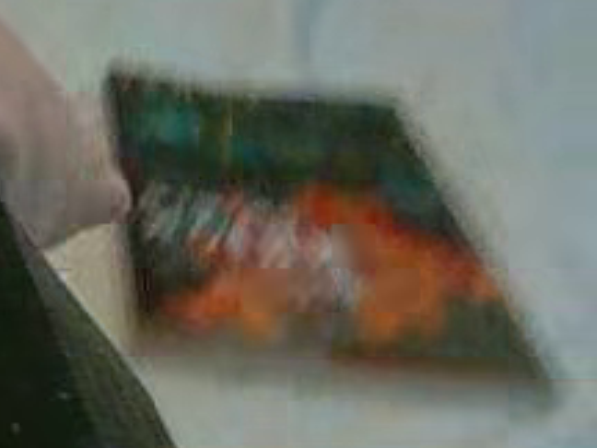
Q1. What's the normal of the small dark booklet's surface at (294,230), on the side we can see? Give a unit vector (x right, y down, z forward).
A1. [0.21, -0.81, -0.55]

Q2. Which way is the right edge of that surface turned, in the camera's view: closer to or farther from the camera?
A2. Farther

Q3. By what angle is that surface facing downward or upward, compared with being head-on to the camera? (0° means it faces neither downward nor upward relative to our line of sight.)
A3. 55 degrees up

